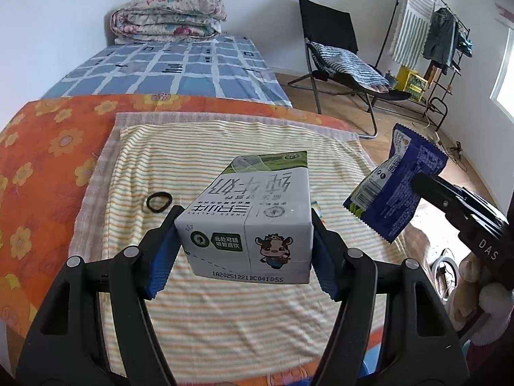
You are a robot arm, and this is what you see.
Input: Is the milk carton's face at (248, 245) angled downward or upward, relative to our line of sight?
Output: downward
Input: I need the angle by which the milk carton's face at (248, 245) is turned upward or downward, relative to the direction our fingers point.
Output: 0°
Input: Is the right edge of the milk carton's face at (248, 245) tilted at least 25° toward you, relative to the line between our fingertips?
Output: no
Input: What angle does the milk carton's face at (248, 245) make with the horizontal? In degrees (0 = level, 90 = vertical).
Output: 66°
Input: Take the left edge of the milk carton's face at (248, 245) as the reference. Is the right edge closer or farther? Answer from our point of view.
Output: closer
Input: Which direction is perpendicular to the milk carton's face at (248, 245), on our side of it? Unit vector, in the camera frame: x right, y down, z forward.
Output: (-0.19, 0.41, -0.89)
